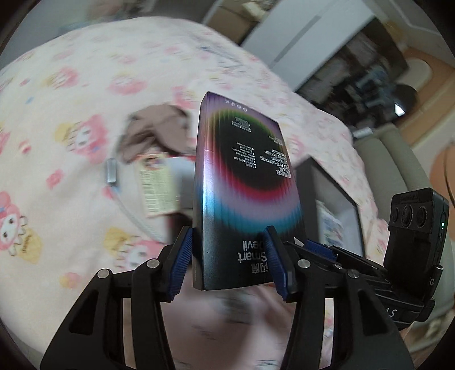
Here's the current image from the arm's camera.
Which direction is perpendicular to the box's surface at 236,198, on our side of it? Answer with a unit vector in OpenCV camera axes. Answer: (0.45, -0.40, -0.80)
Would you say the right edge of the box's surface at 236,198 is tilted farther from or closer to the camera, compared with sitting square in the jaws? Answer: Farther.
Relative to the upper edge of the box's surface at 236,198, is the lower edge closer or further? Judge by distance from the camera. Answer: Closer.
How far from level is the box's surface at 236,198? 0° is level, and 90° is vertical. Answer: 7°.
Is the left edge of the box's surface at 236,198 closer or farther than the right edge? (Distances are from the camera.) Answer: Closer.
